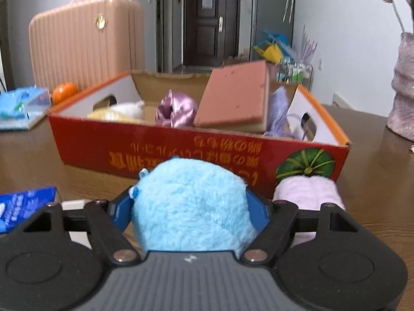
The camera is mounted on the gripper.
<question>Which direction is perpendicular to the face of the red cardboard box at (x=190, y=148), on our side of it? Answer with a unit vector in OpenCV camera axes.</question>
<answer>x=-0.15, y=0.57, z=-0.81</answer>
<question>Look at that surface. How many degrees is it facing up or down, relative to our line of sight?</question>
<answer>down by 34°</answer>
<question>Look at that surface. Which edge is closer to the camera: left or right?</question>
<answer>the right edge</answer>
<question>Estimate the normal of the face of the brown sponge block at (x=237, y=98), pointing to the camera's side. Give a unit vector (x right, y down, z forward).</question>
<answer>x=-0.37, y=-0.55, z=-0.75</answer>
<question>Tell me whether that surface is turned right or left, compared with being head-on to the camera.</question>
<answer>left</answer>
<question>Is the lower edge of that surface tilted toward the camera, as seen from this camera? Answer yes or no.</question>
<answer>yes</answer>
